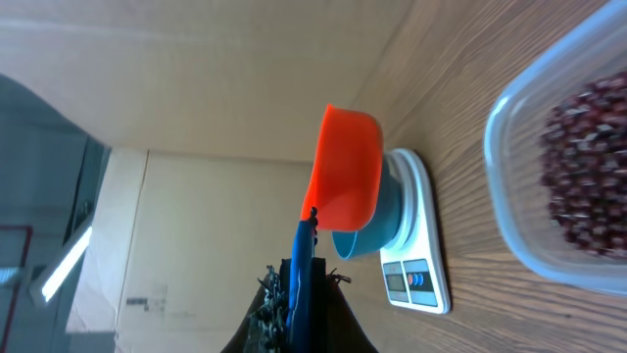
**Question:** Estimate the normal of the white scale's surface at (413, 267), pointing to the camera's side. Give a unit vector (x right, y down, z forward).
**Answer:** (-0.98, 0.06, -0.21)

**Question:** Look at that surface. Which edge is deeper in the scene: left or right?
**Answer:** The left edge

